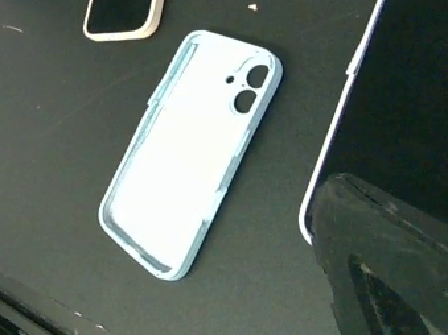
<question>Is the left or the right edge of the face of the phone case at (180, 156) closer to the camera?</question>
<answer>Right.</answer>
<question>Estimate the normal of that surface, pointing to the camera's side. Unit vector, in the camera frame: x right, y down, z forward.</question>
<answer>x=-0.50, y=-0.21, z=-0.84</answer>
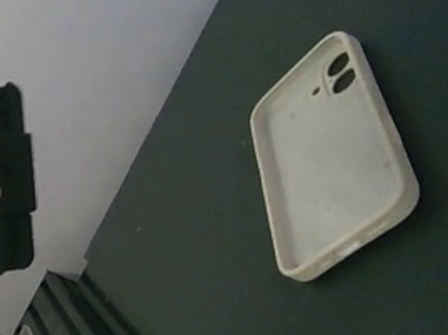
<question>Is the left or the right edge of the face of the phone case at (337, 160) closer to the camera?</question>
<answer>Right.</answer>
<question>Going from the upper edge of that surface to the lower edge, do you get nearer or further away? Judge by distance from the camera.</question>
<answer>Nearer.</answer>
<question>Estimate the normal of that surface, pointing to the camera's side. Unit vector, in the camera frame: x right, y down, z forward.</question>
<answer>x=-0.82, y=-0.36, z=-0.45</answer>
